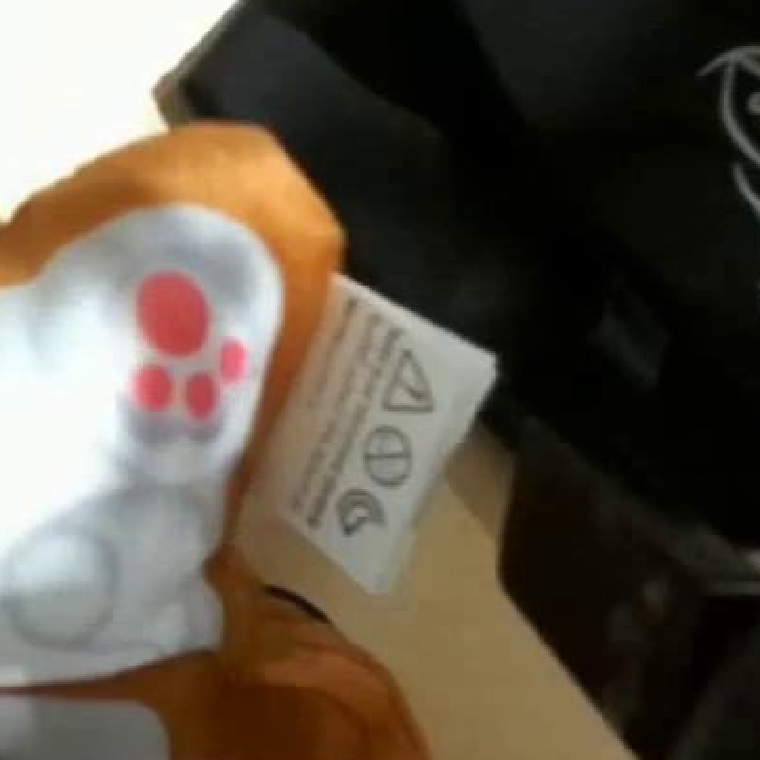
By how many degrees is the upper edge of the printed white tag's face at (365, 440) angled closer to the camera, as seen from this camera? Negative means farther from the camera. 4
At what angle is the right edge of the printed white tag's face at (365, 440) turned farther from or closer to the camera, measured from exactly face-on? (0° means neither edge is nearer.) 32 deg closer
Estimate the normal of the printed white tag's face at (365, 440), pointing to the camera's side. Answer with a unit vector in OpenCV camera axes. [-0.52, 0.02, -0.86]
